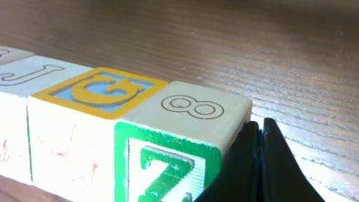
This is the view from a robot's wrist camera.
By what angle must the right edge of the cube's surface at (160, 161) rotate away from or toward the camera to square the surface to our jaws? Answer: Turn it away from the camera by 12°.
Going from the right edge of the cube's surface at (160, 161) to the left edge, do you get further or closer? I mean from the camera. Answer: Further.
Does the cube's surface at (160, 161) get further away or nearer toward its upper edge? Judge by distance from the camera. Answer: Nearer.
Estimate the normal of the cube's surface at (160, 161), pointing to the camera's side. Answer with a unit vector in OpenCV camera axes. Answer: [-0.43, 0.33, -0.84]
